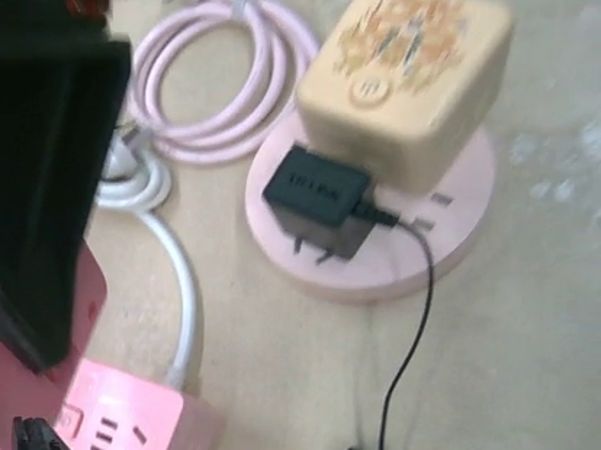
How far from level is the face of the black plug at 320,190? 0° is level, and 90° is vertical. 1°.
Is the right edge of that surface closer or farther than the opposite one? Closer.
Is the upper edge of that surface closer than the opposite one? No.
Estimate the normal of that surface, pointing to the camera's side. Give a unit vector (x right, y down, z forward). x=-0.15, y=-0.32, z=-0.94
